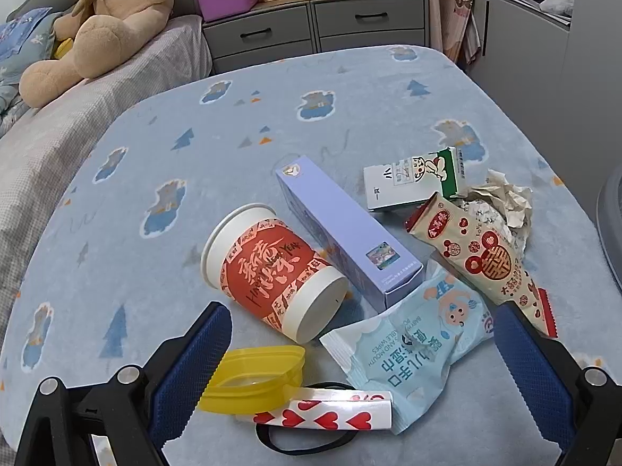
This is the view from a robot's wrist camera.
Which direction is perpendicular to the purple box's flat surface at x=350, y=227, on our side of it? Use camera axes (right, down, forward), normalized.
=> [-0.23, -0.62, -0.75]
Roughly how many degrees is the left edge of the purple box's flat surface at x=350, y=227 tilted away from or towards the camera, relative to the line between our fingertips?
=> away by 7°
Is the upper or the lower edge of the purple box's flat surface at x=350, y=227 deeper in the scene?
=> upper
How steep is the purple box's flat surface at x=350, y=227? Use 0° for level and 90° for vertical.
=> 2°
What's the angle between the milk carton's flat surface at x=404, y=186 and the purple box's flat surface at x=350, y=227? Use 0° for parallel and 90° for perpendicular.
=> 43°
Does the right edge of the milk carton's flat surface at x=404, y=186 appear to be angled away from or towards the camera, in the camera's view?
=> towards
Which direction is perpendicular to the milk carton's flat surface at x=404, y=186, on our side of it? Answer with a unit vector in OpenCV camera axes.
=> [-0.66, -0.03, -0.75]
